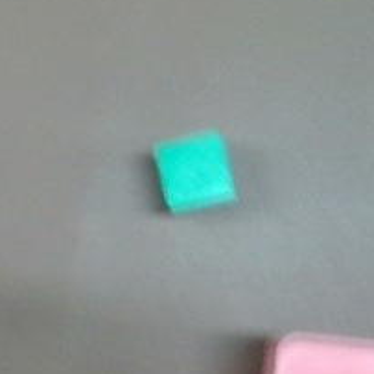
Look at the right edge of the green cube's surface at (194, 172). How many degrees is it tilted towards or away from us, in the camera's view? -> Towards by 3°
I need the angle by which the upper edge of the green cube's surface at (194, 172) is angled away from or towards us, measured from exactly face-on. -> Away by 1°
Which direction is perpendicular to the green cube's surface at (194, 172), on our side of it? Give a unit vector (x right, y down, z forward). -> (-0.06, 0.00, -1.00)
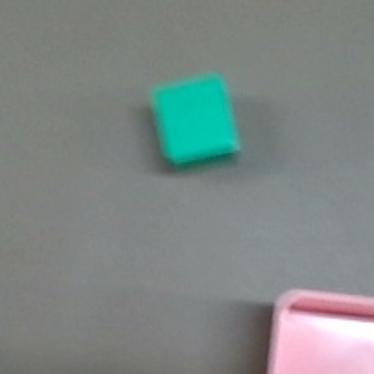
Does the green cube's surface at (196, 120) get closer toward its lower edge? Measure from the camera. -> Yep
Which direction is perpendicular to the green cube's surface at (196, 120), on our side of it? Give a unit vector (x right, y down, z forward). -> (-0.15, -0.08, -0.99)
